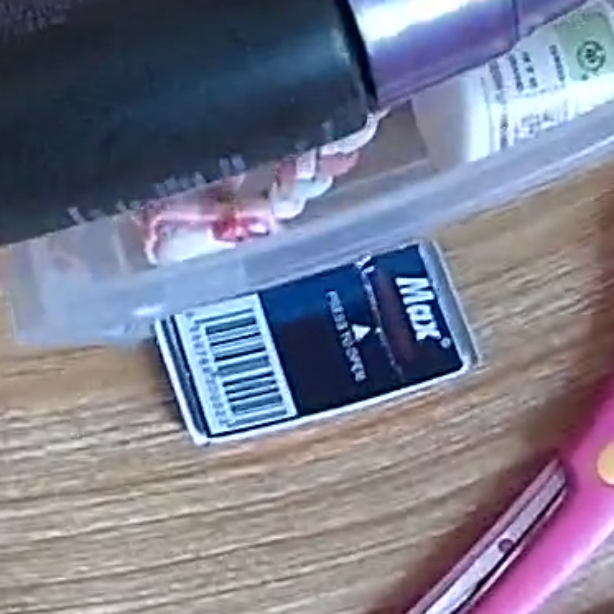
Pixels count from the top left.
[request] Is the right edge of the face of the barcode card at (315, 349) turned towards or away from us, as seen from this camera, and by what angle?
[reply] 0°
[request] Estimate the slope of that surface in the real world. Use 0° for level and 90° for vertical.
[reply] 0°
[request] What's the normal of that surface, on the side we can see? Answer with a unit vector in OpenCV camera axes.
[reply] [0.00, -0.03, -1.00]
